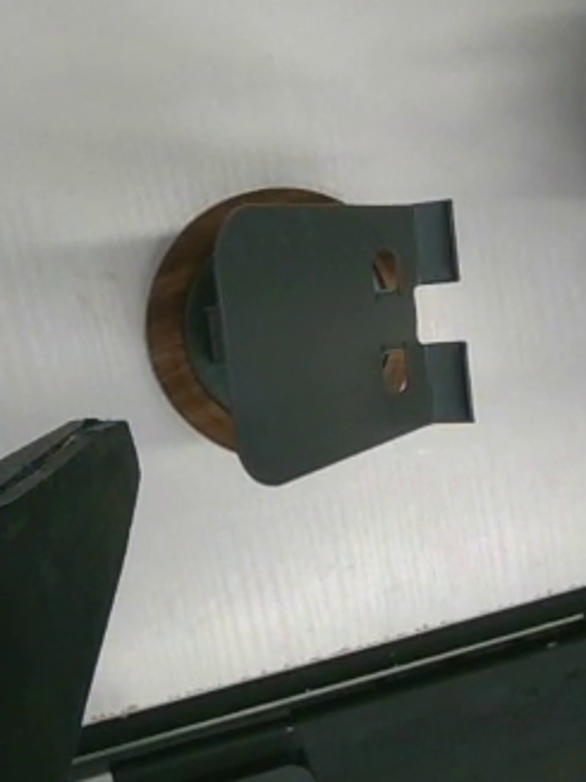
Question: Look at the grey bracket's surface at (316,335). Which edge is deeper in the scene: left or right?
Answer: The right edge.

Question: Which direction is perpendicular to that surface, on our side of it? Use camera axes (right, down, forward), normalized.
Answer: (0.83, -0.03, -0.56)

